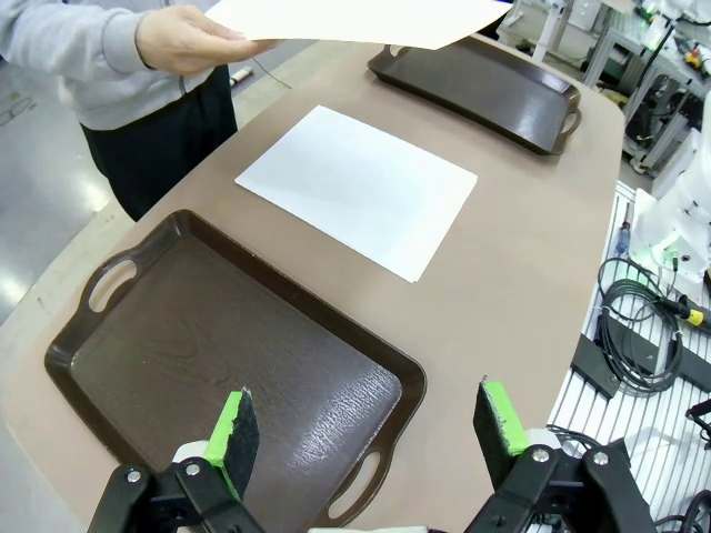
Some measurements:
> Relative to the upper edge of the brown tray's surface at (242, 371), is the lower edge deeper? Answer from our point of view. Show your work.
Normal (right, down, forward): x=0.06, y=-0.49, z=-0.87
Result: No.
